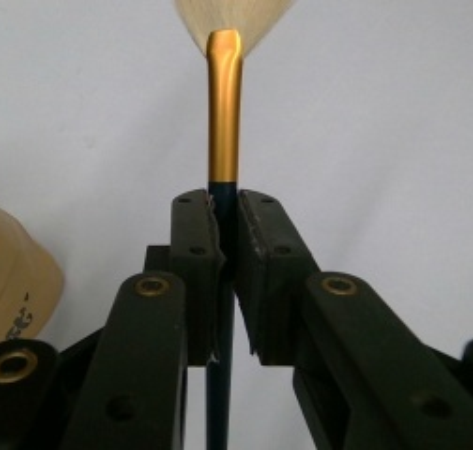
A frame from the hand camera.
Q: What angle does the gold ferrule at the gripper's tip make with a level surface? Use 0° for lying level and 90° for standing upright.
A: 33 degrees
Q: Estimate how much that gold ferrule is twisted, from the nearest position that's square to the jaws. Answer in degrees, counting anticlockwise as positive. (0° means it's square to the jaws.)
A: 0
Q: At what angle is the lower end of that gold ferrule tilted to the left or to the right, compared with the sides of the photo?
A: 1 degree left
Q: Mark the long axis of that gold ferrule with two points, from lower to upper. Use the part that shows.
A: (222,181) and (225,30)
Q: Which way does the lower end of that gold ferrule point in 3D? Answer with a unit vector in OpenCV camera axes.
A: x=-0.03, y=0.97, z=0.23
